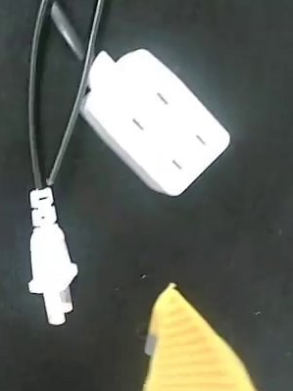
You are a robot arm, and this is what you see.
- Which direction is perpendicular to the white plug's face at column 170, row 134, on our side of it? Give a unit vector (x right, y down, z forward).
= x=0.34, y=0.17, z=-0.93
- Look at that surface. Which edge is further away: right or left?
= the right edge
